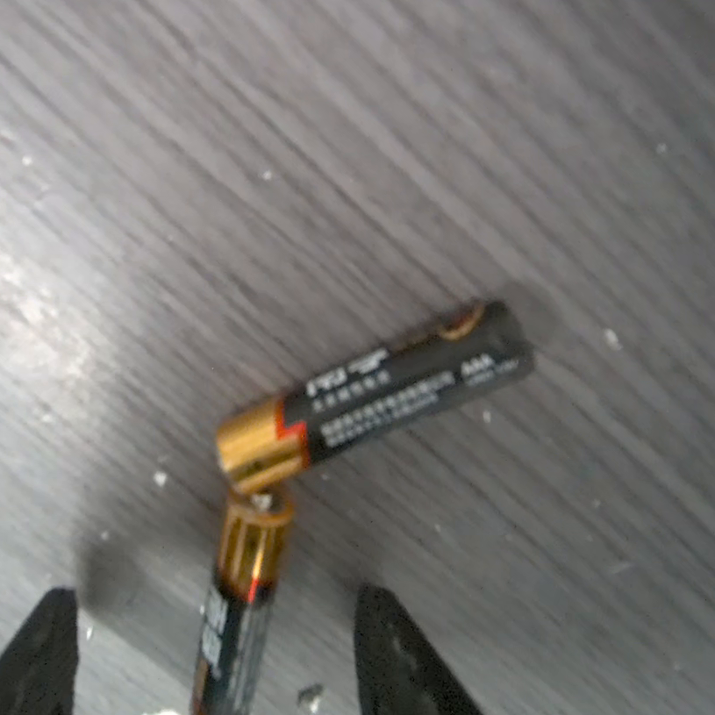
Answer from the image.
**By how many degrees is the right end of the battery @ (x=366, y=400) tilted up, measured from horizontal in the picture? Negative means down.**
25

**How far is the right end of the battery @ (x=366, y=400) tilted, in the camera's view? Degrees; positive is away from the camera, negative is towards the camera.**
0

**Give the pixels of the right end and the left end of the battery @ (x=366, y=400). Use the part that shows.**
(x=522, y=328) and (x=221, y=467)

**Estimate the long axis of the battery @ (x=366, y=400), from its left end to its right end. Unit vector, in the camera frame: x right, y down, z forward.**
(0.91, -0.42, 0.01)

